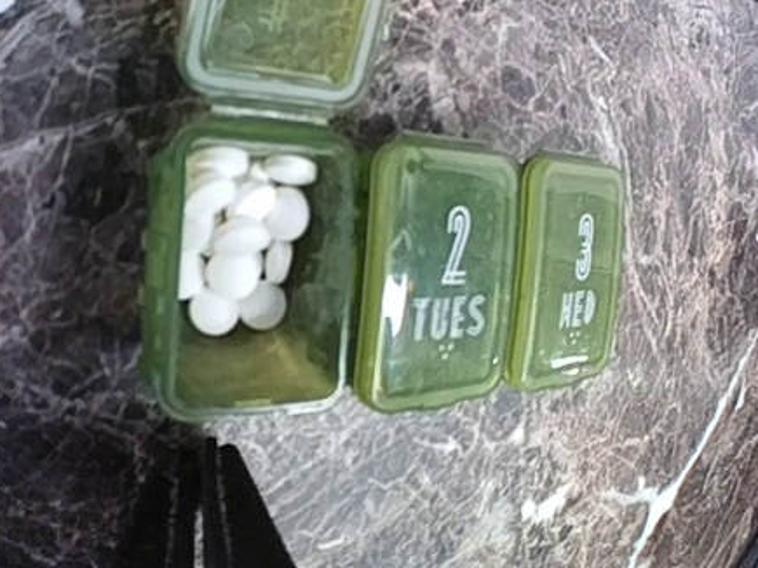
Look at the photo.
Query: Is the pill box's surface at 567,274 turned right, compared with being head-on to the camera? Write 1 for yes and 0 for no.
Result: 1
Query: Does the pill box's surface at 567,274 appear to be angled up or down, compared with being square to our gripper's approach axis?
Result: up
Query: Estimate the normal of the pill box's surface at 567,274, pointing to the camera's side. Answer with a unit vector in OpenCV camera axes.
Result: [0.53, 0.11, -0.84]
